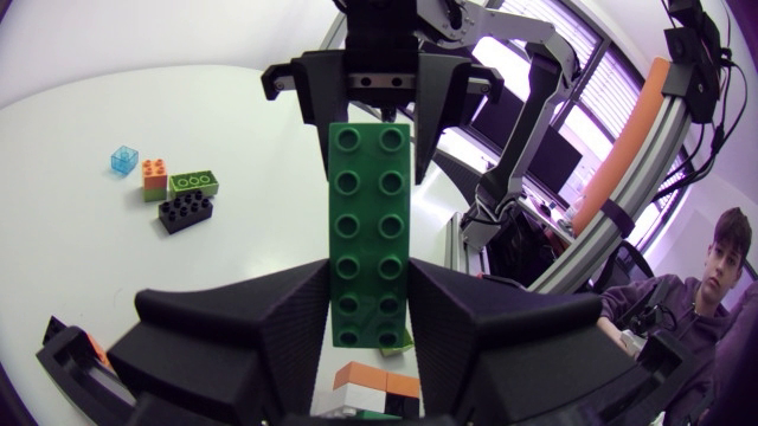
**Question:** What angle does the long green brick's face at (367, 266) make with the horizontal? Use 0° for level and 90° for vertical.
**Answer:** 62°

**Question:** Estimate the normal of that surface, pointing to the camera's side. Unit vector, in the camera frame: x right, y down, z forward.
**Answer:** [0.03, 0.06, -1.00]

